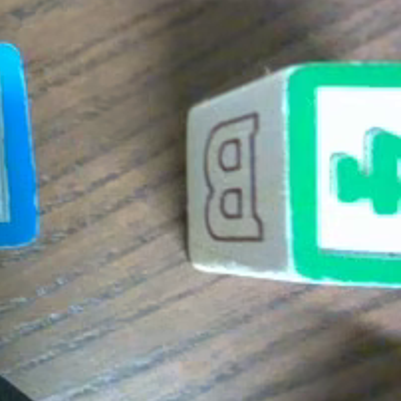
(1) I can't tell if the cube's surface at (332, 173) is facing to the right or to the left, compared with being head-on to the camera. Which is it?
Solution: Right.
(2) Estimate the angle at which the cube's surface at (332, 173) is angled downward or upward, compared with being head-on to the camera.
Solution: Up by 6 degrees.
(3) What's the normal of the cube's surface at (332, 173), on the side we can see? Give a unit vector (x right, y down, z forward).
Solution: x=0.38, y=-0.05, z=-0.92
